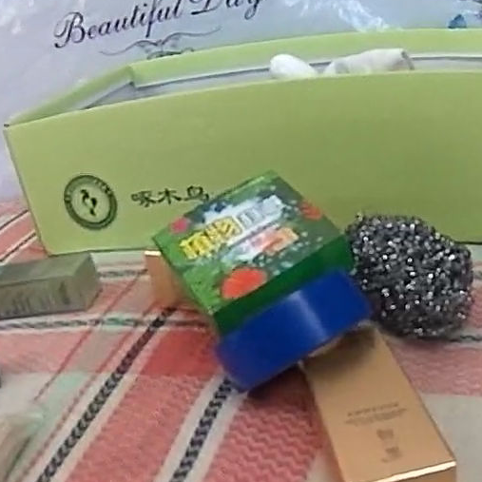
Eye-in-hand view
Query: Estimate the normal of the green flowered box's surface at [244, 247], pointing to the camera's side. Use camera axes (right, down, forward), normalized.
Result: [-0.29, -0.71, -0.65]
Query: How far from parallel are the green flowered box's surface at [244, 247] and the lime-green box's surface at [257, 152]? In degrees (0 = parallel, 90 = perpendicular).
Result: 72 degrees.
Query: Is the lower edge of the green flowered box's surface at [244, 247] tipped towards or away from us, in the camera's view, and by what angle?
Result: 47 degrees towards.
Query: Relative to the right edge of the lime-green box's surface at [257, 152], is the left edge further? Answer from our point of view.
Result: Yes.
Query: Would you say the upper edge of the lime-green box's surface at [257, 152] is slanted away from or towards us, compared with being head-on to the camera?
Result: Towards.
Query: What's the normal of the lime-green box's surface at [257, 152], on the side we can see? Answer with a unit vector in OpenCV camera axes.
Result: [-0.32, 0.45, -0.83]
